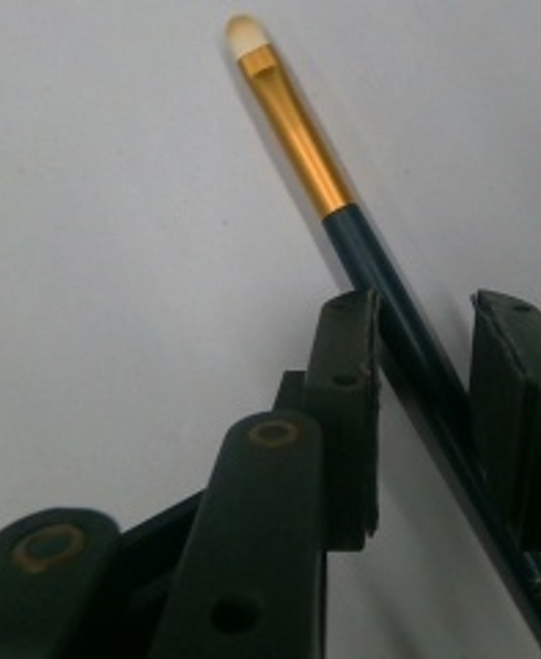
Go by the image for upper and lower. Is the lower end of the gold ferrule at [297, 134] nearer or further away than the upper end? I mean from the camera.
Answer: nearer
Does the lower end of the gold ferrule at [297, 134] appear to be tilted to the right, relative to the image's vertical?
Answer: yes
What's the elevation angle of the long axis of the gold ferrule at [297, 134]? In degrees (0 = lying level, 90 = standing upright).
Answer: 0 deg
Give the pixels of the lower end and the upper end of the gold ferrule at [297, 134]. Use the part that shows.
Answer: [337, 210] and [252, 50]
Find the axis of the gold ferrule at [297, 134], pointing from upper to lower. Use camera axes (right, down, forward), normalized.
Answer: x=0.45, y=0.88, z=-0.15
